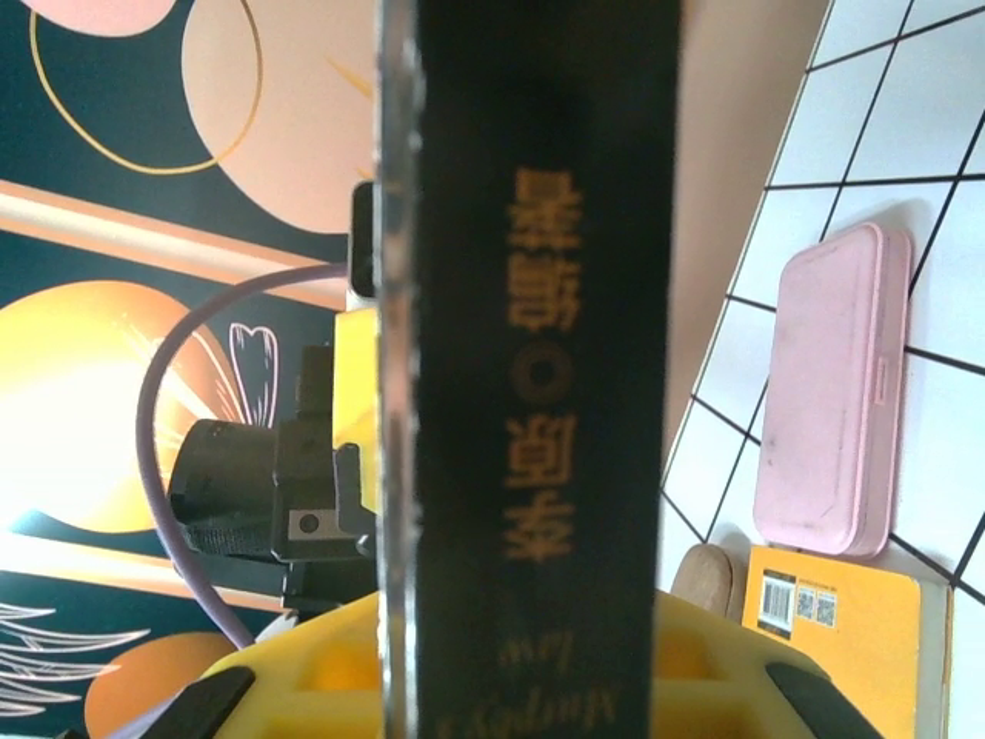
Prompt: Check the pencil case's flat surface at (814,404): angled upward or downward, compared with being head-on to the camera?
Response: Upward

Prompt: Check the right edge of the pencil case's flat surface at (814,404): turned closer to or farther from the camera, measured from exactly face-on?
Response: Closer to the camera

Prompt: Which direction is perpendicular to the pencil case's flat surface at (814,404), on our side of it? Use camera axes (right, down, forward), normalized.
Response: (-0.95, -0.22, -0.21)

